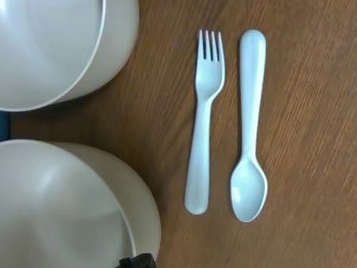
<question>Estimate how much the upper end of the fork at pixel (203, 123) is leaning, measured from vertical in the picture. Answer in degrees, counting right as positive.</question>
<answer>6</answer>
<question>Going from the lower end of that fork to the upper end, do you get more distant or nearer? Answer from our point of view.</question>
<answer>nearer</answer>
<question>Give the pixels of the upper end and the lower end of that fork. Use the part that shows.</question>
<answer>(213, 31) and (193, 214)</answer>
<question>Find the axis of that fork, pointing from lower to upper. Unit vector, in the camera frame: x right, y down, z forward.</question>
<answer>x=0.10, y=-0.98, z=-0.17</answer>
